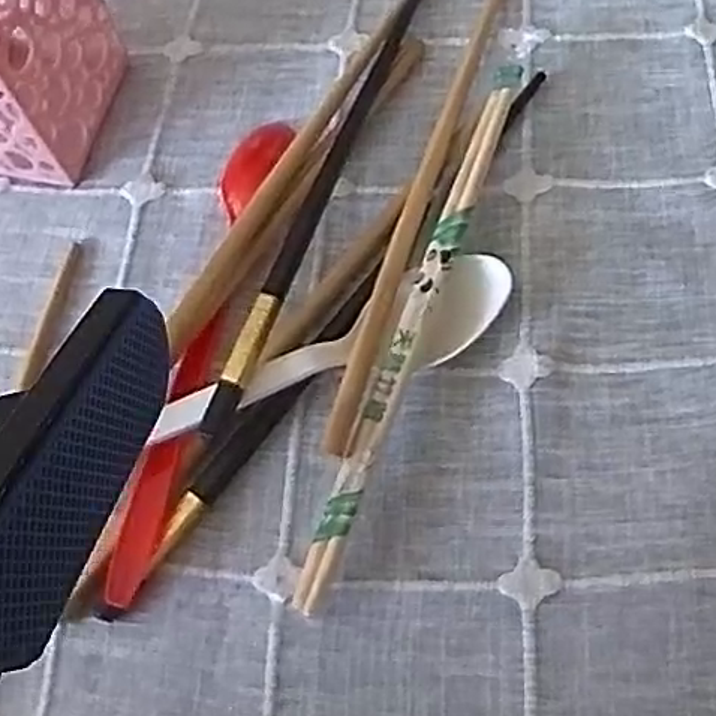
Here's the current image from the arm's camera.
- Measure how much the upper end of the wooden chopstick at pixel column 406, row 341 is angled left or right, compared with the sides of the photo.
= right by 21°
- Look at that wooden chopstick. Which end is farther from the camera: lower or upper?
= upper
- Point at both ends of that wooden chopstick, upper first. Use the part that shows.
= column 513, row 67 and column 299, row 612
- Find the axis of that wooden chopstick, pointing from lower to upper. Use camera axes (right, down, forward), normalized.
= [0.37, -0.89, 0.27]
